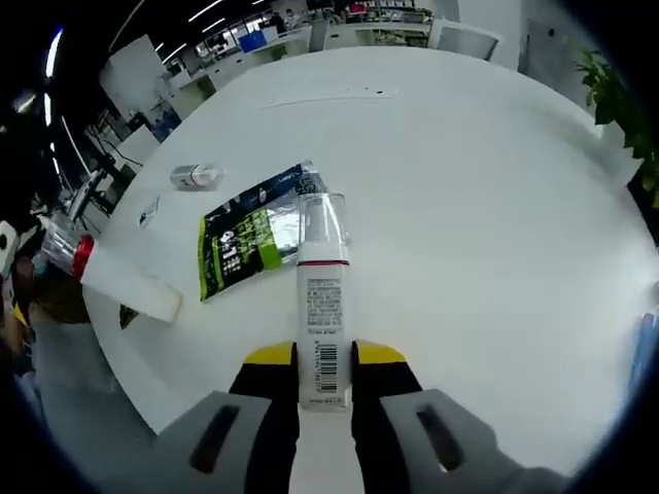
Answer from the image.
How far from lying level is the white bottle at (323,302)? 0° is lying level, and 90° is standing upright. 11°.
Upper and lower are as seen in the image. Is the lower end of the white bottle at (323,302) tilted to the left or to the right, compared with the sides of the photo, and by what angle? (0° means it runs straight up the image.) 0°.
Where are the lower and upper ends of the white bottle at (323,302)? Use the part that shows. (324,410) and (322,193)
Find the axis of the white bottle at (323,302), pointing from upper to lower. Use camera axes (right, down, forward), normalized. (0.01, 0.95, -0.30)
